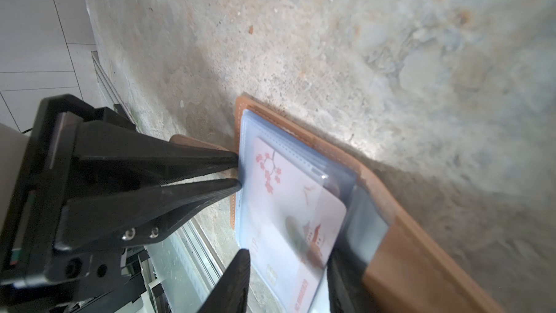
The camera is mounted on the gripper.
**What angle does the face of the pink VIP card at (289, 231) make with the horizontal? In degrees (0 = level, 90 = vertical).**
4°

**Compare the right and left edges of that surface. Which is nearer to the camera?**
right

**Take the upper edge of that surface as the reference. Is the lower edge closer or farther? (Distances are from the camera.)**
farther

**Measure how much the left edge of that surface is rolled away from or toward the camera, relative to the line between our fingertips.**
45° away

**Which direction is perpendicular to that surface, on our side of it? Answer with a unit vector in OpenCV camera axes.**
x=-0.74, y=0.24, z=-0.63

